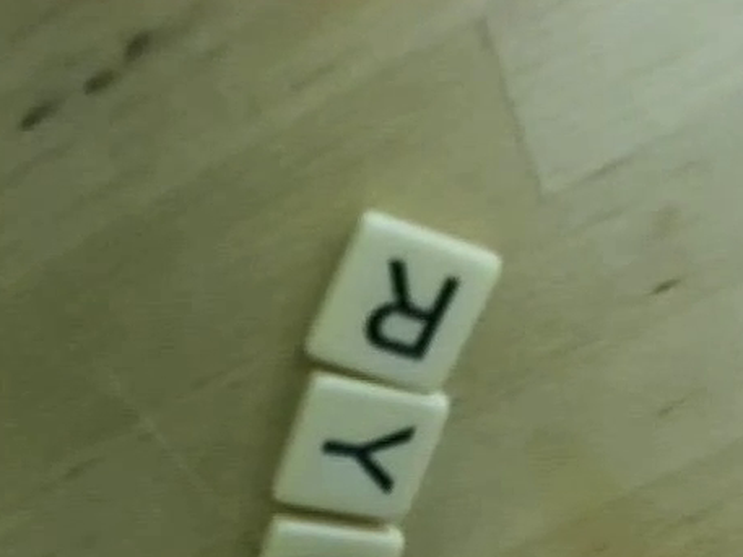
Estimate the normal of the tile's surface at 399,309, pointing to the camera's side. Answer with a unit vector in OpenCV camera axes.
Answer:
(0.25, 0.33, -0.91)
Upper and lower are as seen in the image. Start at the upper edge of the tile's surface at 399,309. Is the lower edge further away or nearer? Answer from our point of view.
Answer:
Further away.
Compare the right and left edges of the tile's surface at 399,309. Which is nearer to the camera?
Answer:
Left.
